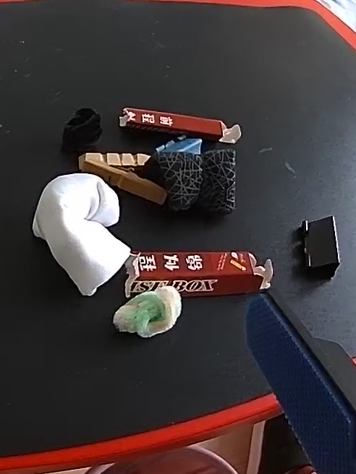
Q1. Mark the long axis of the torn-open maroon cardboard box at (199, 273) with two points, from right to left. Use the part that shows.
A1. (273, 274) and (124, 270)

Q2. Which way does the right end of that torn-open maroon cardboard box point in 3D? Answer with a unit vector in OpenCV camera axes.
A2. x=0.94, y=0.06, z=0.33

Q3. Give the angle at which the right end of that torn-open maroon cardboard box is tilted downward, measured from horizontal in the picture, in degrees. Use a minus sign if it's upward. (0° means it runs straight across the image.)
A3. 2

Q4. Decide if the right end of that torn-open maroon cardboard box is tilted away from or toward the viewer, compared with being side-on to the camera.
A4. Away.

